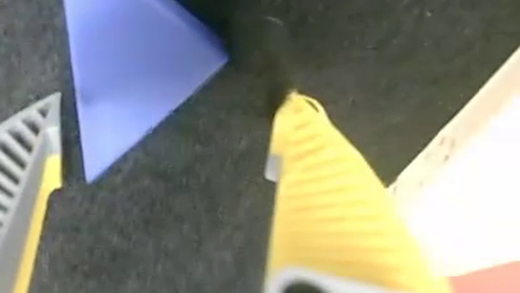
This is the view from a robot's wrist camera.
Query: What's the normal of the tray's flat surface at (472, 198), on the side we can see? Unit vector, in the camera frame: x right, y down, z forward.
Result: x=0.21, y=0.65, z=-0.73
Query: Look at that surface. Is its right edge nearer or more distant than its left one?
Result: More distant.
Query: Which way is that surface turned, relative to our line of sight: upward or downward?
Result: Down.
